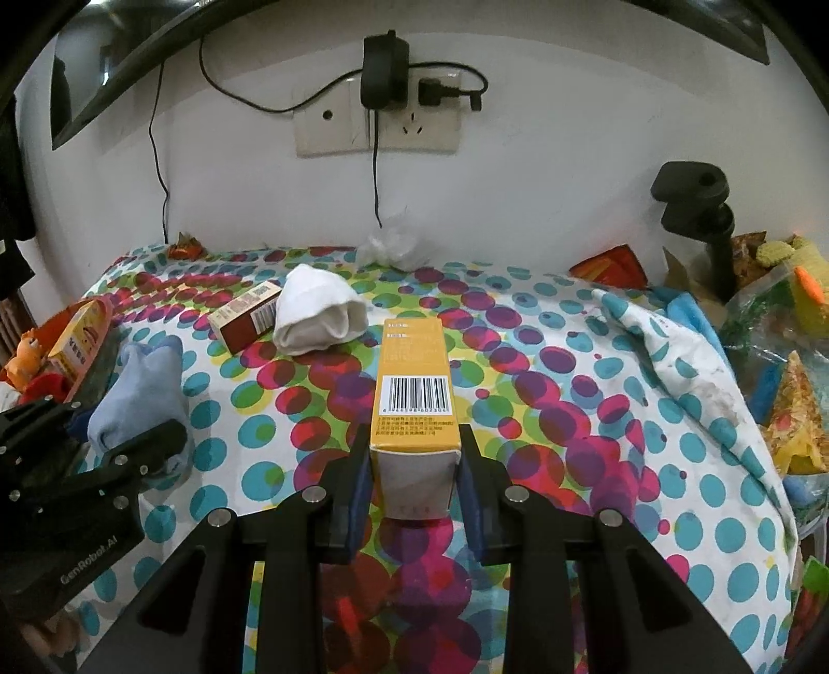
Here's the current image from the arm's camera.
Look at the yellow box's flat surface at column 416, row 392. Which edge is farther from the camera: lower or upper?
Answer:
upper
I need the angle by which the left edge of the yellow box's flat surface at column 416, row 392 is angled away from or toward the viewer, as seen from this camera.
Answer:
1 deg away
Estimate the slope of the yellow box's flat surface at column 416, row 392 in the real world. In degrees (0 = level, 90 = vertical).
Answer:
7 deg
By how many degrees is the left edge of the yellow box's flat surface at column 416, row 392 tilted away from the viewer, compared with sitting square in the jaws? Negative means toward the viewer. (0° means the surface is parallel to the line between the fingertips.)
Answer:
1
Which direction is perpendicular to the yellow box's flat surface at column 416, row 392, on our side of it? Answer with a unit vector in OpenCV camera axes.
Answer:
(-0.01, -0.84, -0.54)
